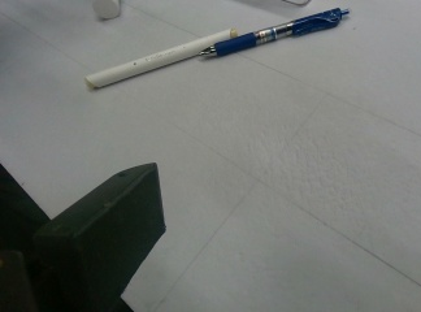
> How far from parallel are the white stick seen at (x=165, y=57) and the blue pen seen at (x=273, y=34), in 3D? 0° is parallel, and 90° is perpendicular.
4 deg
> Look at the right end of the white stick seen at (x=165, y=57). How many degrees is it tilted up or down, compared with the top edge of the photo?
19 deg up
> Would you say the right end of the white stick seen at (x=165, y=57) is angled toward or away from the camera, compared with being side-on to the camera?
toward
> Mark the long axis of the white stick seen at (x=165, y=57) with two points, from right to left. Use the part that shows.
(x=236, y=32) and (x=87, y=84)
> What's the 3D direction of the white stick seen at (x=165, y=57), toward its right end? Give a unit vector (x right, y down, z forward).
(0.92, -0.35, -0.17)
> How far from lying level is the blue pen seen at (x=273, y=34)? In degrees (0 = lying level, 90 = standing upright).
1 deg
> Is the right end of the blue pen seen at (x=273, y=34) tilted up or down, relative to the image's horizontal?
up
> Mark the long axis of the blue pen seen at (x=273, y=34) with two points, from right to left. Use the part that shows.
(x=349, y=13) and (x=200, y=54)
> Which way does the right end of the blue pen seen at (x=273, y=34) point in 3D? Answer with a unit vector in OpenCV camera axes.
(0.94, -0.28, -0.17)
